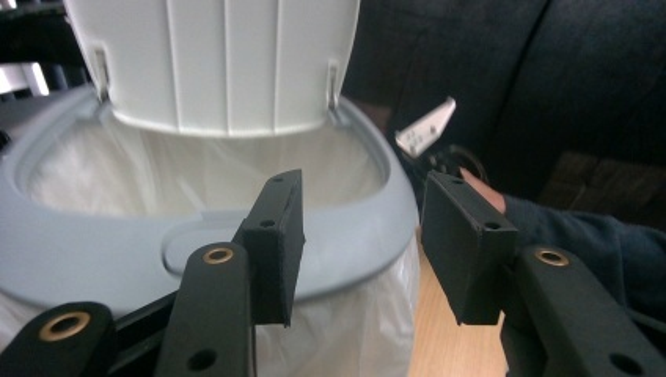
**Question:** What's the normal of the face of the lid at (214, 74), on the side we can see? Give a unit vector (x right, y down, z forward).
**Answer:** (0.26, 0.46, -0.85)

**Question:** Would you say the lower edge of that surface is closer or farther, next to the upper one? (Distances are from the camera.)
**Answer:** Farther.

